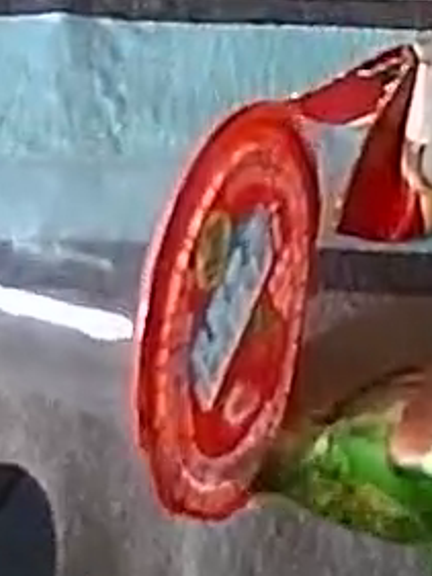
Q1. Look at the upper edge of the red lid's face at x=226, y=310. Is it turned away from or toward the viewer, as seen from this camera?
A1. Toward the viewer.

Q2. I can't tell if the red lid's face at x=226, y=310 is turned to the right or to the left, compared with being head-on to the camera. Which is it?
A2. To the right.

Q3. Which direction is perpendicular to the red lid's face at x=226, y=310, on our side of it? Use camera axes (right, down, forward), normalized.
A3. [0.86, 0.10, -0.50]

